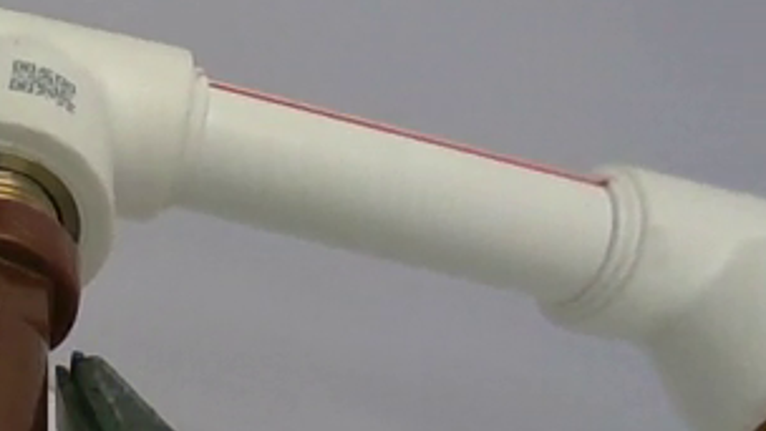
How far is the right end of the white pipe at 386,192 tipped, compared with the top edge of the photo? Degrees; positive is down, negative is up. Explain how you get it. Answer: Ends: right 604,256; left 194,136
Result: 16
